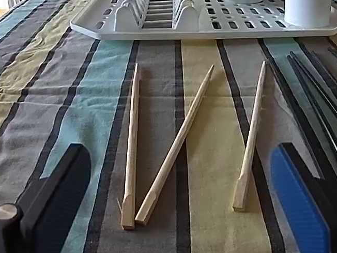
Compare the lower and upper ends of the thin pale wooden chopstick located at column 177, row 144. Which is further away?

upper

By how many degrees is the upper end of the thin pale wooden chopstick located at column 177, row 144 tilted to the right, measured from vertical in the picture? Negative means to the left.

25

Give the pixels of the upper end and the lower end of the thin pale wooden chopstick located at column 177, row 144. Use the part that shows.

column 213, row 65 and column 139, row 223

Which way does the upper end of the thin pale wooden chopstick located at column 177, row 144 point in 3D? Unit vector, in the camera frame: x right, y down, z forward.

(0.32, -0.60, 0.73)

